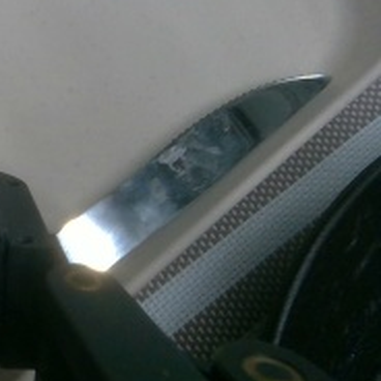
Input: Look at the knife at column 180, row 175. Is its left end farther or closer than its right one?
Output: Closer.
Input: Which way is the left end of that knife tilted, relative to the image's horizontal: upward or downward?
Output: Downward.
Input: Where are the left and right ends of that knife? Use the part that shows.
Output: column 69, row 259 and column 318, row 69
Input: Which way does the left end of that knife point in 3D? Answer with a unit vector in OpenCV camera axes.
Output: [-0.64, 0.56, -0.53]
